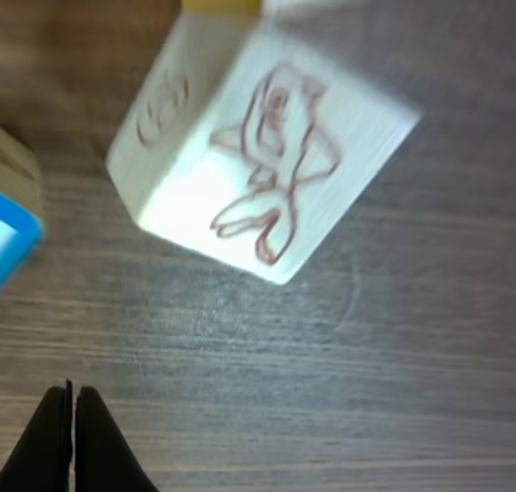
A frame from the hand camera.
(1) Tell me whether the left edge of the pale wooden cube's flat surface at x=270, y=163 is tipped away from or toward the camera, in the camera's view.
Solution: Toward
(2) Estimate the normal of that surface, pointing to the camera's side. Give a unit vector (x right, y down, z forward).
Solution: x=0.43, y=0.48, z=-0.76
